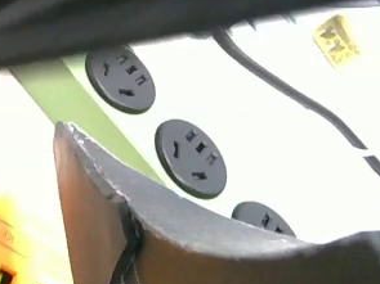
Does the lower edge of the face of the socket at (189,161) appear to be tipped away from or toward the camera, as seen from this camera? toward the camera
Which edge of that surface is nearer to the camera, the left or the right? the left edge
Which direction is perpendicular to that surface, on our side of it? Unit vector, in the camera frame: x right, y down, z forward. (0.64, -0.43, -0.64)
